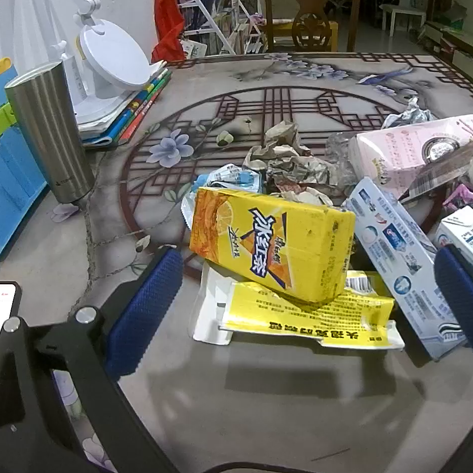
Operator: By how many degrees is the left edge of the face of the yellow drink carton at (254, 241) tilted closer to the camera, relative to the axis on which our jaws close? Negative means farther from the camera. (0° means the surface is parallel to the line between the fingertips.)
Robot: -38
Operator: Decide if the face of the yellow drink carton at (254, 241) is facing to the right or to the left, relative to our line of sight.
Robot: to the left
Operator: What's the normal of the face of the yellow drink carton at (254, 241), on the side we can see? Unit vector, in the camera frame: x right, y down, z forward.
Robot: (-0.78, 0.00, -0.63)
